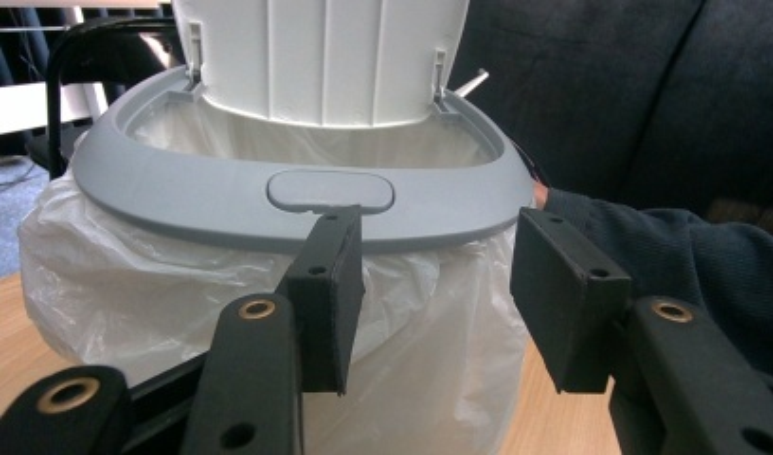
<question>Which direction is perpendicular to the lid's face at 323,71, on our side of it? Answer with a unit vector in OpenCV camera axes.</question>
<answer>(0.16, 0.41, -0.90)</answer>
